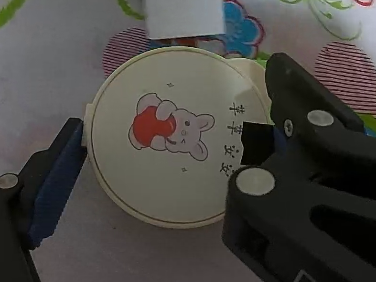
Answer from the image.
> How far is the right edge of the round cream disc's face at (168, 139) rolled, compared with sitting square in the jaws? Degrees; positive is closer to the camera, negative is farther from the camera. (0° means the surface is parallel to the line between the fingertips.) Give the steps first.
Normal (right, down, forward): (0.13, -0.14, -0.98)
Line between the fingertips: (1.00, 0.00, 0.05)
Result: -4
